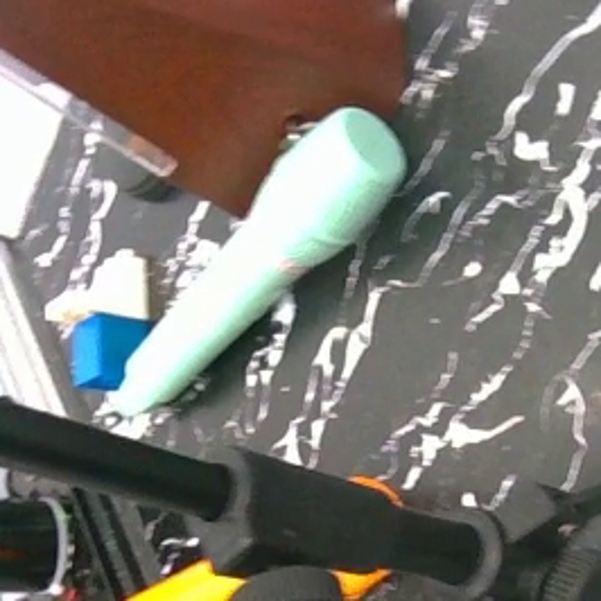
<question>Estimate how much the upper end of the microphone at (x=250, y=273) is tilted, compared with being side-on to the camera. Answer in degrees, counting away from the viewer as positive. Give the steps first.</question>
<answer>Ends: upper (x=389, y=128); lower (x=117, y=413)
Axis, lower to upper (right, down, forward): (0.55, -0.50, -0.66)
Result: -45</answer>
